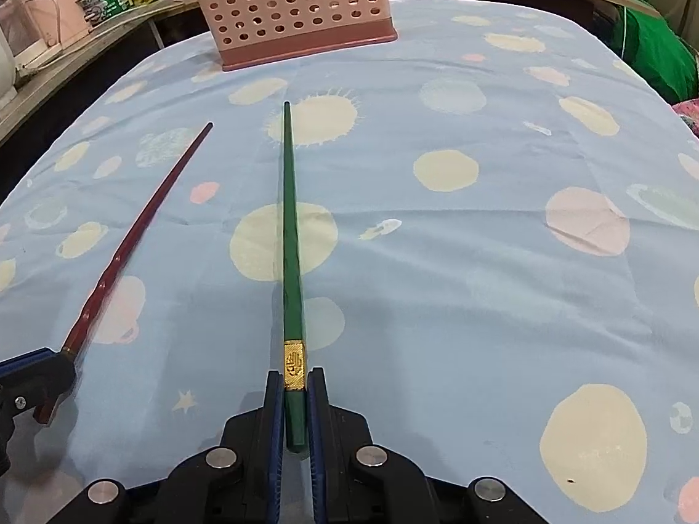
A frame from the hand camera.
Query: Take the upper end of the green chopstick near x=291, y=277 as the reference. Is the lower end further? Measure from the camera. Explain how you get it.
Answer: Ends: lower x=298, y=454; upper x=286, y=101
Axis, upper to lower (right, down, forward): [0.12, 0.74, -0.66]
Result: No
